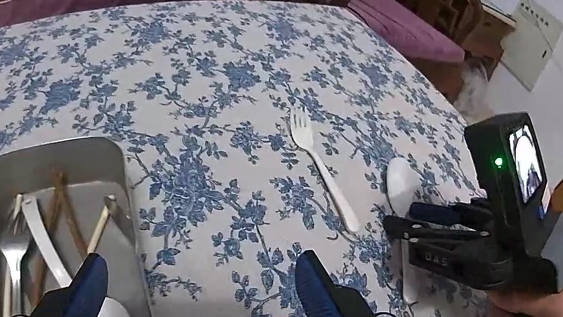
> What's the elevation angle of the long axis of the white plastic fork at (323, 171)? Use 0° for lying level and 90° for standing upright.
2°
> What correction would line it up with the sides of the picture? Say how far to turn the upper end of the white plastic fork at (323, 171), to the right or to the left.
turn it 29° to the right
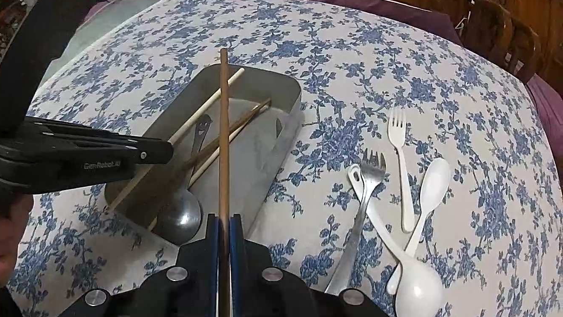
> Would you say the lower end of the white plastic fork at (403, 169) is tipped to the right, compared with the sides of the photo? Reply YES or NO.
YES
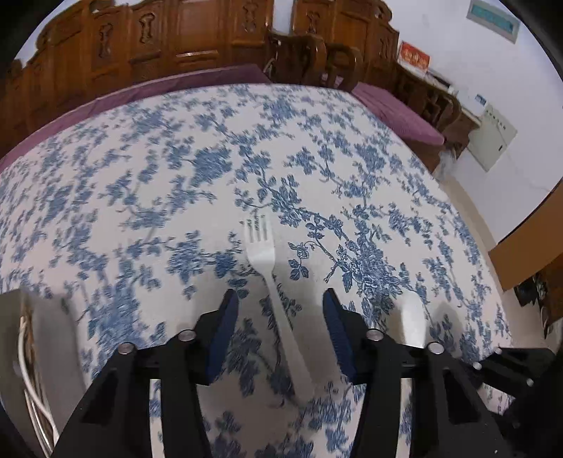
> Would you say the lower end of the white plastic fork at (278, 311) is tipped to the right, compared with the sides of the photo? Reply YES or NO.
YES
